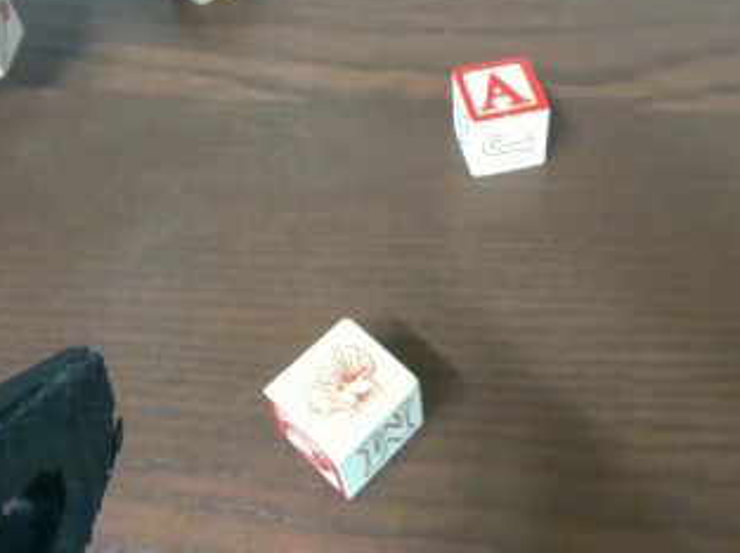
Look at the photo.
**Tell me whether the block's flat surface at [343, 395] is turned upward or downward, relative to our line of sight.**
up

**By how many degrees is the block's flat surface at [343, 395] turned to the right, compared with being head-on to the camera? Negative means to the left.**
-7

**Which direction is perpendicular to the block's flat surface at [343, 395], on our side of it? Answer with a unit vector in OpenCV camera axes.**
[-0.08, -0.52, -0.85]

